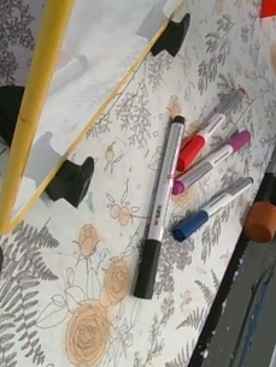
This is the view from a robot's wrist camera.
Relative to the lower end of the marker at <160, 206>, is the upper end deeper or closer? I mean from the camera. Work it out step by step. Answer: Ends: upper <178, 115>; lower <141, 298>
Axis, lower to upper (right, down, forward): (0.20, -0.91, 0.36)
Result: deeper
